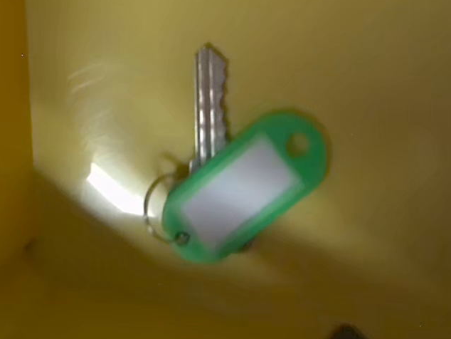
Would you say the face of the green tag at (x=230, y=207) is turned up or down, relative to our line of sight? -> Down
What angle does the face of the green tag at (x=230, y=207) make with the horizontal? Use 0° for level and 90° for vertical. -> 2°
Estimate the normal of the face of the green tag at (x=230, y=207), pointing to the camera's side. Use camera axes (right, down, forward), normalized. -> (-0.10, 0.34, -0.94)
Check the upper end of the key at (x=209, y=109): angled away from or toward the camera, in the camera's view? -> Toward
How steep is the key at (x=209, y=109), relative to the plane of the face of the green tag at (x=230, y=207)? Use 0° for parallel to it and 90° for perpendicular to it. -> 4°
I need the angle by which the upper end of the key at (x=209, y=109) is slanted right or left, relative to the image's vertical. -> 1° right
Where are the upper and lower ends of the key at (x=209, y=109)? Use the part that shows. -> (x=210, y=45) and (x=208, y=173)
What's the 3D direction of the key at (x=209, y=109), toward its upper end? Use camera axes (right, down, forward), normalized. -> (0.04, -0.96, -0.28)
